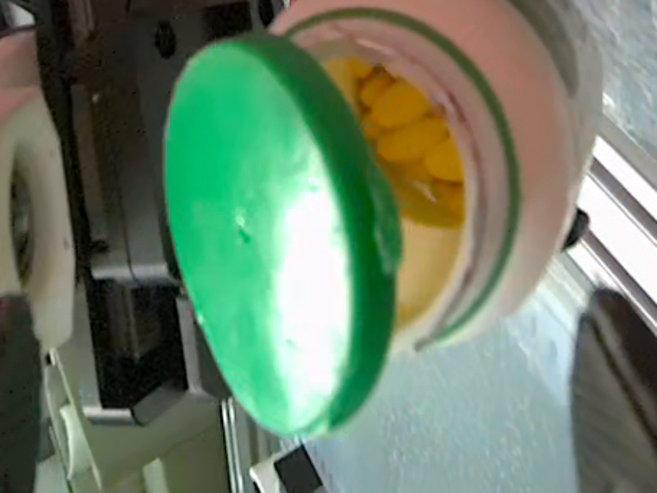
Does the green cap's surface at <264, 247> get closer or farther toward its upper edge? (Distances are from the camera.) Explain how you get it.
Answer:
Normal (right, down, forward): x=-0.73, y=0.31, z=-0.61
Result: closer
